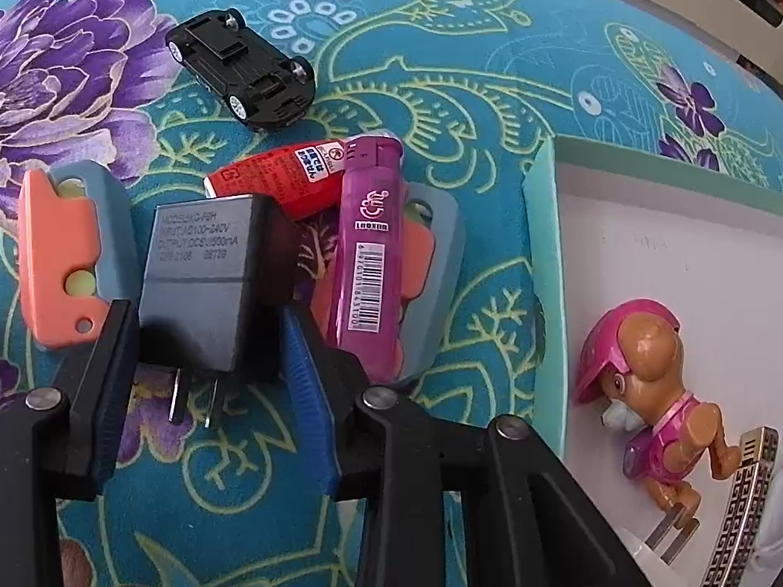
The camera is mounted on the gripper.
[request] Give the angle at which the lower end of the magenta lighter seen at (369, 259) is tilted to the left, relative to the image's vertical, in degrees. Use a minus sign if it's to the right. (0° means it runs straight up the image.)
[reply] 2
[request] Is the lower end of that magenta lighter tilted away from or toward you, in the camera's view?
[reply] toward me
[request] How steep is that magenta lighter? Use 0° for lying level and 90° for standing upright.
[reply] 2 degrees
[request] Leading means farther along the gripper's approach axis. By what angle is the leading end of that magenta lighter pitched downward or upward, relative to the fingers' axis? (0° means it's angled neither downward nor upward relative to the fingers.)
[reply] 45 degrees upward
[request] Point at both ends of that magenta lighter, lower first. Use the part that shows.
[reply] (361, 383) and (368, 135)
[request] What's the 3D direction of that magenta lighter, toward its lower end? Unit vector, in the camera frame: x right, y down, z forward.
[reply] (-0.01, 0.94, -0.34)
